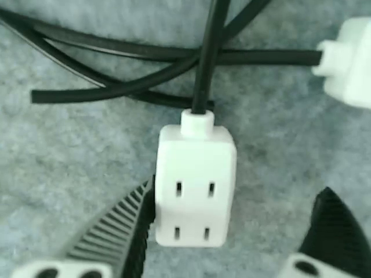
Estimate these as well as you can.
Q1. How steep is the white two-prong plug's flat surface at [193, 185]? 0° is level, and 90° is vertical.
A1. 8 deg.

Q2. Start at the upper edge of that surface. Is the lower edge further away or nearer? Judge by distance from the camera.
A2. Further away.

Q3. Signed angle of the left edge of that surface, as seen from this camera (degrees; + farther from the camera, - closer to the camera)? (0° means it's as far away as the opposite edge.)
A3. 5

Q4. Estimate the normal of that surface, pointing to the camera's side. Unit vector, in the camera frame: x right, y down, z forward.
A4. [-0.10, 0.34, -0.94]

